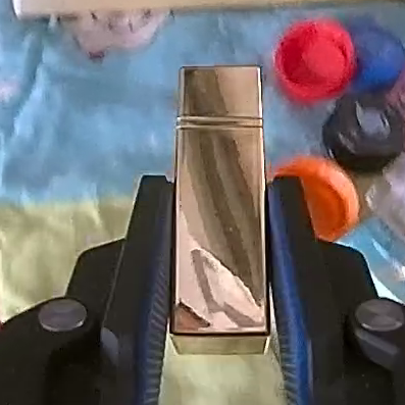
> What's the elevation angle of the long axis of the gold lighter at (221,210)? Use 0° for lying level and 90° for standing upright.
5 deg.
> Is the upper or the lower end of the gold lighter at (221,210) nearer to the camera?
Lower.
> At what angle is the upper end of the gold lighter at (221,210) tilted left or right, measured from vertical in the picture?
0 deg.
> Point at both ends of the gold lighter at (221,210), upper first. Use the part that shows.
(220,66) and (221,353)
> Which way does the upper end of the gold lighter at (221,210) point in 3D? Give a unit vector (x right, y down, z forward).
(0.01, -0.91, 0.42)
